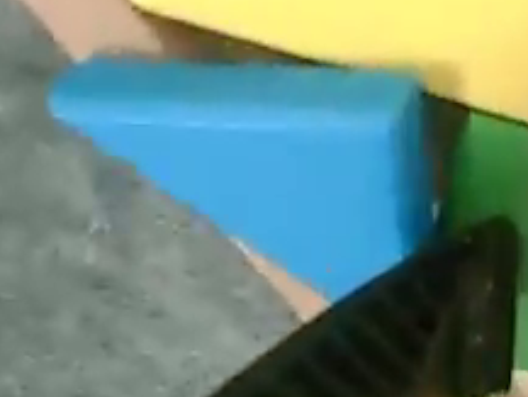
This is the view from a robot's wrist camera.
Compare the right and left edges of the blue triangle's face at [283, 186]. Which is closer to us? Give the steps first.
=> Normal (right, down, forward): [-0.24, 0.82, -0.52]
Result: The right edge.
